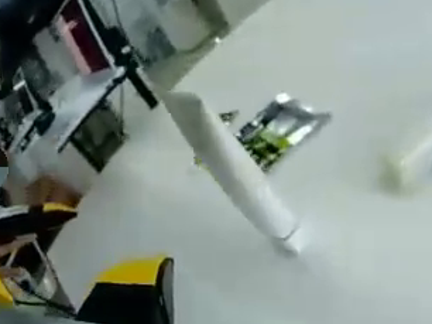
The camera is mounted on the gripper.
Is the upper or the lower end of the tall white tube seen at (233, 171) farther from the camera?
Lower.

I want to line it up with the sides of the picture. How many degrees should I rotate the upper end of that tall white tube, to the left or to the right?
Turn it 39° right.

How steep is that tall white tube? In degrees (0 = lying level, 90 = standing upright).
88°.

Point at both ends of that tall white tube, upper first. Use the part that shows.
(171, 89) and (299, 248)

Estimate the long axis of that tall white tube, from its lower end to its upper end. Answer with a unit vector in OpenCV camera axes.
[-0.54, -0.66, -0.52]

